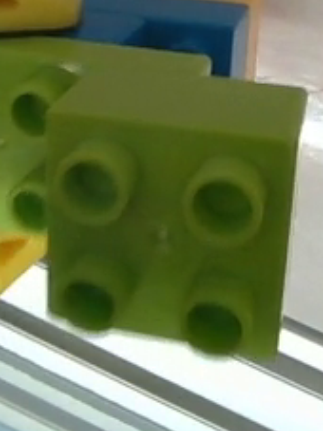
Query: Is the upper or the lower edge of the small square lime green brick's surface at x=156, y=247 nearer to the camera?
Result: Upper.
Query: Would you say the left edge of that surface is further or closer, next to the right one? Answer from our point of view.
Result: Further.
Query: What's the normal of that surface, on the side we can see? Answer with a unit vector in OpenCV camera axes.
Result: (-0.21, 0.42, -0.88)
